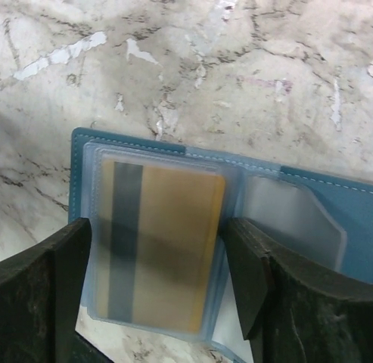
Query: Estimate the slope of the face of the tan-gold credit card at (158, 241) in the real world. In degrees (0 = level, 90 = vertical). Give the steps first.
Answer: Normal (right, down, forward): (-0.12, 0.27, -0.96)
Up: (-0.35, 0.26, -0.90)
Result: 13°
